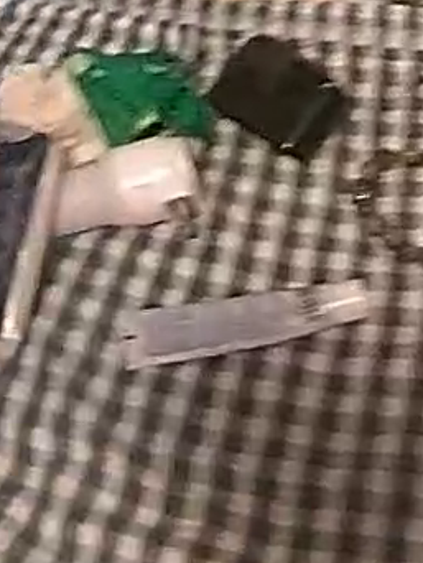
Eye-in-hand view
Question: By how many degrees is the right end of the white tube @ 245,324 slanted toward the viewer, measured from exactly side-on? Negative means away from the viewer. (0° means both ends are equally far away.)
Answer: 11

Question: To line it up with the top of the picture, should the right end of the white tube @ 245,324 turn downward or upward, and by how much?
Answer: turn it 11 degrees downward

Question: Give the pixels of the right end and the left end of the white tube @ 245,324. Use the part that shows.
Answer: 373,296 and 117,345

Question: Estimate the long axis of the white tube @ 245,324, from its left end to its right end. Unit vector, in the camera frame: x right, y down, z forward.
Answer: [0.96, -0.21, -0.20]

